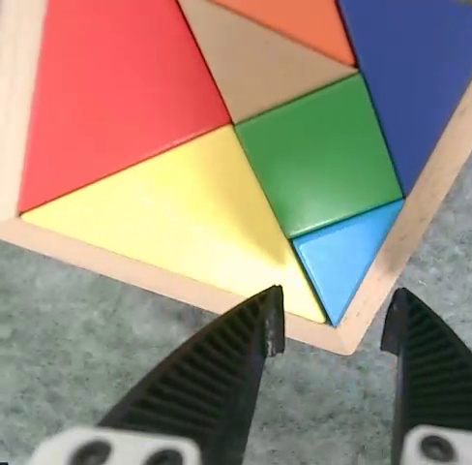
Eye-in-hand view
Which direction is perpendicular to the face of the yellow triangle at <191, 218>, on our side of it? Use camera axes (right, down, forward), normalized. (-0.18, 0.44, -0.88)
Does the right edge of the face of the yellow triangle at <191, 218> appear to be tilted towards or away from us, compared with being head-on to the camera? Towards
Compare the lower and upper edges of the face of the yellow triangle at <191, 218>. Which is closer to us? Upper
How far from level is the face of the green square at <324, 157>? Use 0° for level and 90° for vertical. 2 degrees
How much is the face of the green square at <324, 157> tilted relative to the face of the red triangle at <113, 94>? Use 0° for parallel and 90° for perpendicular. 0 degrees
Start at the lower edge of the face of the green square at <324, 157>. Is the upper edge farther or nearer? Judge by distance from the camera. Nearer
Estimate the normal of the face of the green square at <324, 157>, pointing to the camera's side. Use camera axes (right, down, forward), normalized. (-0.18, 0.43, -0.89)
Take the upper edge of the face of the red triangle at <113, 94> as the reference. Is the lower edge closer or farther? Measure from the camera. Farther
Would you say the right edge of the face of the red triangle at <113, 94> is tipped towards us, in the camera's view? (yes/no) Yes
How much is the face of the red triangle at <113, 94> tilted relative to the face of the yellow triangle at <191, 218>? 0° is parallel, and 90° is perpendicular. 0 degrees
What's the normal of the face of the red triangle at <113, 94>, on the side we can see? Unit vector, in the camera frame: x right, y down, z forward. (-0.18, 0.43, -0.88)
